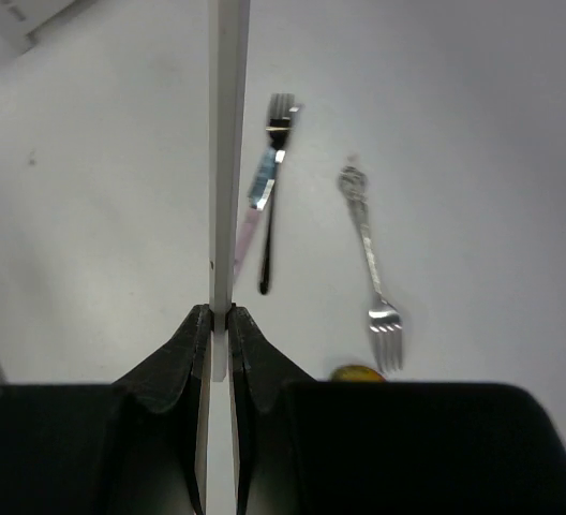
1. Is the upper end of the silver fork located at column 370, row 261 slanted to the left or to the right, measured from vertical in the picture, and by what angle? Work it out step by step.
Ends: upper column 346, row 158; lower column 395, row 369
Result: left by 13°
